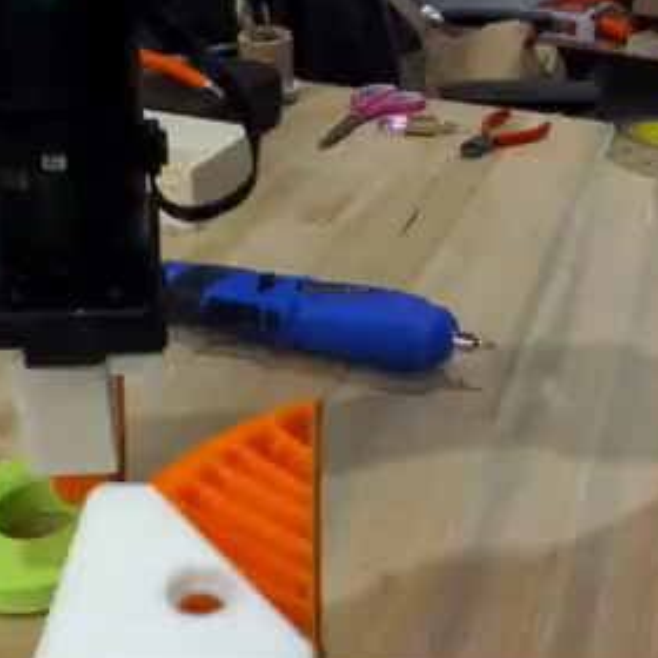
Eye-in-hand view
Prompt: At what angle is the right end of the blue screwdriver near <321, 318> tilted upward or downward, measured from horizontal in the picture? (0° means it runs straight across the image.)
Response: 11 deg down

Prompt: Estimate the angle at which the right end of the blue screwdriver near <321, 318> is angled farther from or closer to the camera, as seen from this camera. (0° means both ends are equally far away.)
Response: 18 deg closer

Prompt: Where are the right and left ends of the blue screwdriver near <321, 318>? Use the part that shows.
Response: <481, 348> and <160, 288>

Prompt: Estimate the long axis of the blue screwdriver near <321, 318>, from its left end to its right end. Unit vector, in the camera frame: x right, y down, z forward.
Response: x=0.94, y=0.18, z=-0.30

